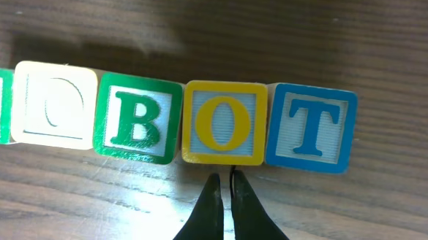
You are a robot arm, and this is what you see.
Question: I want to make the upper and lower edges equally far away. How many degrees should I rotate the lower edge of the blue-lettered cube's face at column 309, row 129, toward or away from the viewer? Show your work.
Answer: Normal (right, down, forward): x=-0.04, y=0.11, z=-0.99
Result: Turn it toward the viewer by 9 deg

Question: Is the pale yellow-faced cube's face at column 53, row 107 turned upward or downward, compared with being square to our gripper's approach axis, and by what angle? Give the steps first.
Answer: Normal (right, down, forward): x=-0.04, y=0.13, z=-0.99
Fingers: x=0.03, y=-0.46, z=0.89
Result: Upward by 20 deg

